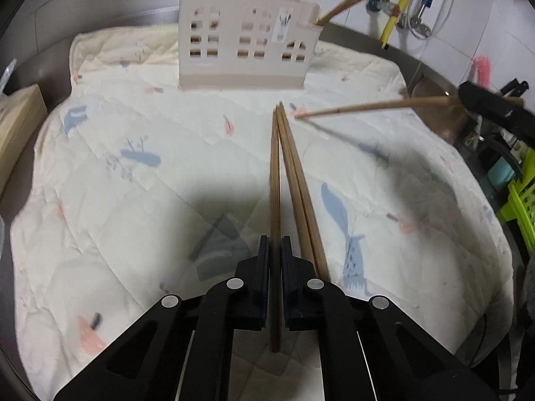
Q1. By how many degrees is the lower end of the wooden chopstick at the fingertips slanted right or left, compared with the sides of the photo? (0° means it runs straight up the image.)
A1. 0 degrees

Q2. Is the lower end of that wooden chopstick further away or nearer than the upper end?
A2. Nearer

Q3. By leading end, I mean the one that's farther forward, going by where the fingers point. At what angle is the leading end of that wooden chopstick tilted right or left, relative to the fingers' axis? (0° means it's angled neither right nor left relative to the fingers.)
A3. 0 degrees

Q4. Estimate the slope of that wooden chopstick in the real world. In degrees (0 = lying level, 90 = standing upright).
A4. 2 degrees

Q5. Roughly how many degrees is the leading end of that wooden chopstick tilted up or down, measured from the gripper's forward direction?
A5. Up by 34 degrees

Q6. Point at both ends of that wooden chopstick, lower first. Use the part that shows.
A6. <275, 352> and <274, 110>

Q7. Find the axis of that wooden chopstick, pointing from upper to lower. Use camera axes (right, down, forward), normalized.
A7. [-0.02, 0.80, -0.60]

